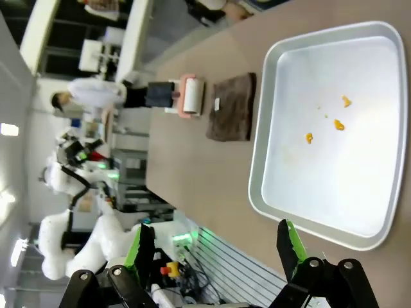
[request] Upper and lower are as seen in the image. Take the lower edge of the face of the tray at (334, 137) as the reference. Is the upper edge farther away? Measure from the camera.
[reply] Yes.
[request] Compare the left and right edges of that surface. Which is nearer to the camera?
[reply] Right.
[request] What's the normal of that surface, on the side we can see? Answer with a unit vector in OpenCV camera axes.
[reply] (-0.83, -0.08, -0.55)
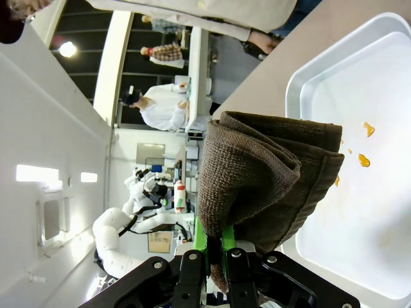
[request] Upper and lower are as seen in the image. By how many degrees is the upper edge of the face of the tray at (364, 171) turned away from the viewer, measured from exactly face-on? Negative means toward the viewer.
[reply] 2
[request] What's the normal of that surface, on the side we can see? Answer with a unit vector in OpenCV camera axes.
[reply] (-0.98, -0.05, -0.20)
